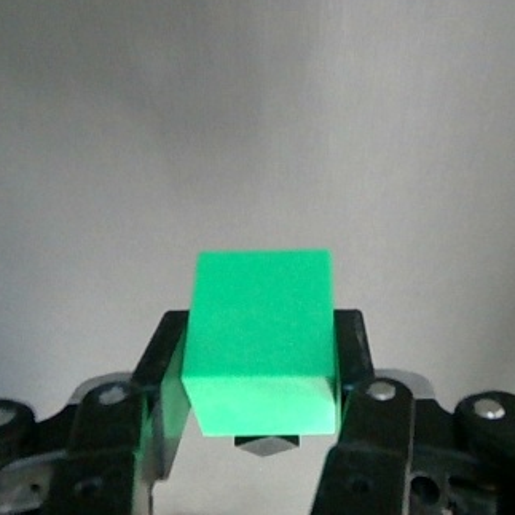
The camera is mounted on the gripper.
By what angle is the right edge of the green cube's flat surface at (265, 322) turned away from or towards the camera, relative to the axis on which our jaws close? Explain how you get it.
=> Normal (right, down, forward): [-0.10, -0.57, -0.82]
Line between the fingertips: [1.00, -0.01, -0.08]
Result: towards the camera by 2°
